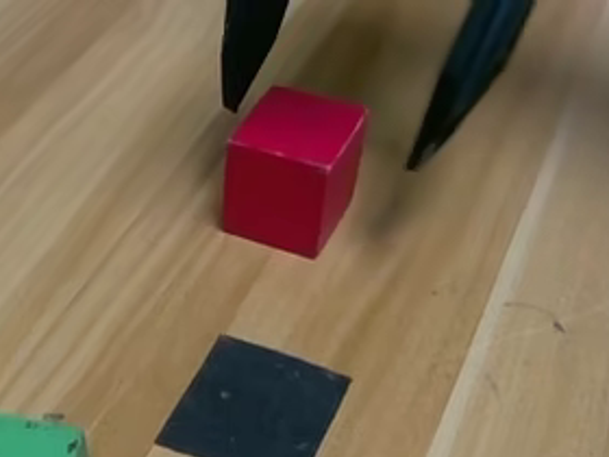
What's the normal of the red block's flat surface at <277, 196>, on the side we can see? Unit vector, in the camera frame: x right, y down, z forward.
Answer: [-0.34, 0.52, -0.78]
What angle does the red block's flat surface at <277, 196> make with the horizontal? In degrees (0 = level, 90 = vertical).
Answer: 88°
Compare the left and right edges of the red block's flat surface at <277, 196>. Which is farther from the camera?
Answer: the left edge
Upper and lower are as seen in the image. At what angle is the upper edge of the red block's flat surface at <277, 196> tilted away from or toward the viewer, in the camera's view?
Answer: 32° toward the viewer
